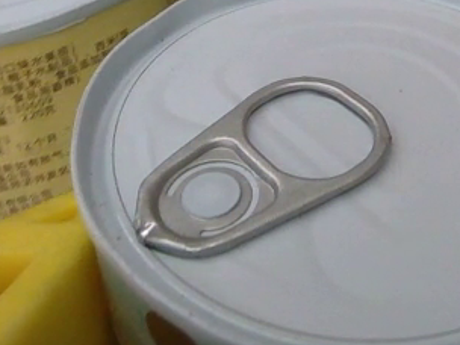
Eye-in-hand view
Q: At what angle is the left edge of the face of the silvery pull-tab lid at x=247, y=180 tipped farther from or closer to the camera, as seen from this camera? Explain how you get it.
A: Normal (right, down, forward): [-0.11, -0.69, -0.71]
Result: Farther by 8°.
